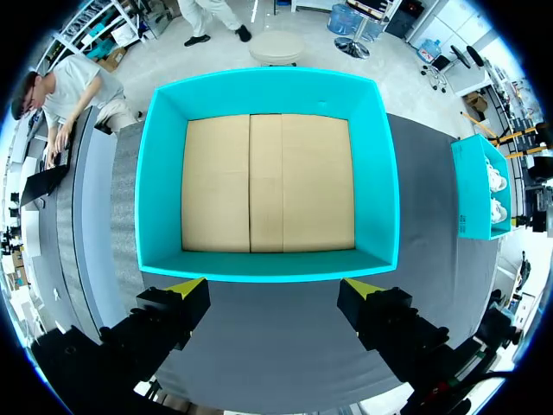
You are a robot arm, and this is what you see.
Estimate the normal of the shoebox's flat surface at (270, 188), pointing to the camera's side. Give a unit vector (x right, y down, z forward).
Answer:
[0.02, -0.03, -1.00]
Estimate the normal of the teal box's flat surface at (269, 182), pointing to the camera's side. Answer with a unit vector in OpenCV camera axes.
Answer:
[0.02, -0.03, -1.00]
